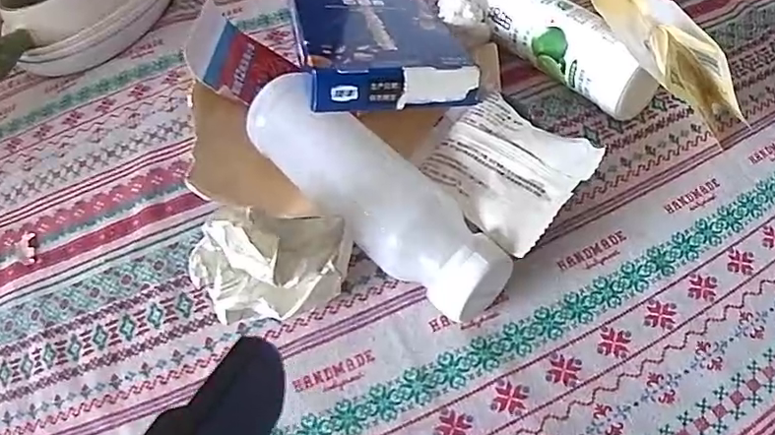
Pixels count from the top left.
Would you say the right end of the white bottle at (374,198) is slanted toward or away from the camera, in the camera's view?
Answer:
Toward.
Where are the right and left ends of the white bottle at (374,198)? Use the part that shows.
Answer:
(494,300) and (259,93)
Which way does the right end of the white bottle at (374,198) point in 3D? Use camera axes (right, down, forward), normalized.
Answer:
(0.67, 0.59, -0.45)
